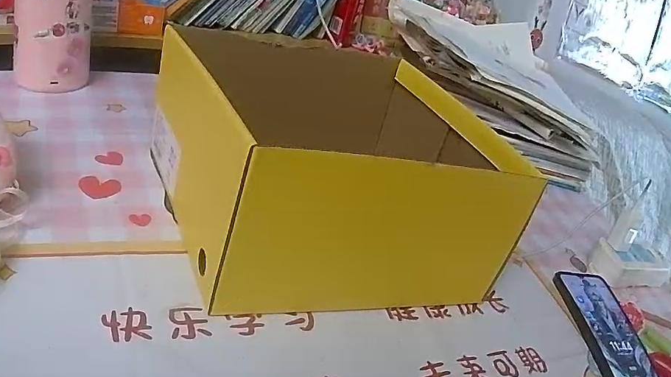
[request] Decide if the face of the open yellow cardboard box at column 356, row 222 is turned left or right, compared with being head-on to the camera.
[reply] Right
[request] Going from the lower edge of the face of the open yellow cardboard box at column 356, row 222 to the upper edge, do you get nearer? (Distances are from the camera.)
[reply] Yes
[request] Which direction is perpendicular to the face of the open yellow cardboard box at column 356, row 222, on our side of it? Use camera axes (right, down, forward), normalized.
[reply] [0.41, 0.56, -0.72]
